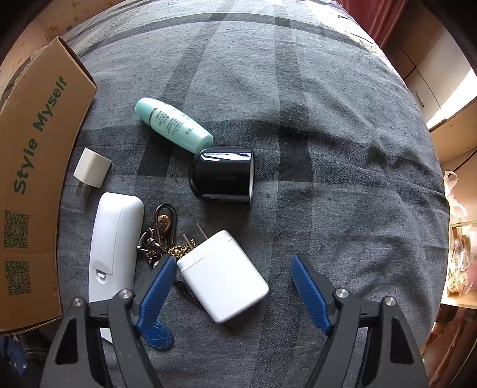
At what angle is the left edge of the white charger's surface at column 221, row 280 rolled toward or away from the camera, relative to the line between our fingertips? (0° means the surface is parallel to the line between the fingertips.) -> Away from the camera by 6°.
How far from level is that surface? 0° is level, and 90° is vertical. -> 7°.
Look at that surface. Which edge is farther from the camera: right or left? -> The left edge.
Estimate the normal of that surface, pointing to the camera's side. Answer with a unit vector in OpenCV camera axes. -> (-0.08, -0.35, -0.93)
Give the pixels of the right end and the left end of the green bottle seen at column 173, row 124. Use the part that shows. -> column 209, row 148 and column 137, row 102
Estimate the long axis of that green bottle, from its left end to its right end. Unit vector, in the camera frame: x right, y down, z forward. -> (0.79, 0.60, -0.12)
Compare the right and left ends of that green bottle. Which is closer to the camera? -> The right end.
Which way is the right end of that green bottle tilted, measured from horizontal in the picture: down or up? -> Down.
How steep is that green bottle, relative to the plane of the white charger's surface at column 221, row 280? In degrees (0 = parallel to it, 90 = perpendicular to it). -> 10°.
